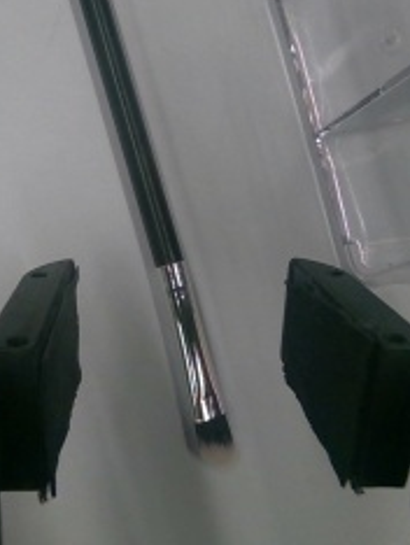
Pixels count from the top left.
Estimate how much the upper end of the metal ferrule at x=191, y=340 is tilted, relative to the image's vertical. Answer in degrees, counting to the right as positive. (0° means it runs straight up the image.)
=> -13
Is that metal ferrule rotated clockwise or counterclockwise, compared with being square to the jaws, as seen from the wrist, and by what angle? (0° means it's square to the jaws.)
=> 14° CCW
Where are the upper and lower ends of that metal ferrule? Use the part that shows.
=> x=173, y=263 and x=210, y=421
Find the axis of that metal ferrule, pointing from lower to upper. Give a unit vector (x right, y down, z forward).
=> (-0.23, -0.97, -0.03)
